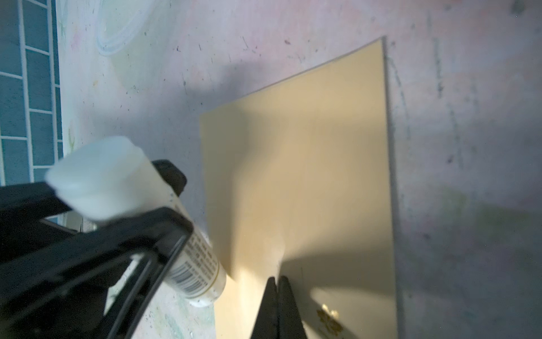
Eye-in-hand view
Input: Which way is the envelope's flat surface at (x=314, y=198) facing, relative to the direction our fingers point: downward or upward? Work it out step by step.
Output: Normal (right, down, forward): x=-0.60, y=0.02, z=-0.80
Fingers: x=0.01, y=-0.41, z=0.91
Result: Upward
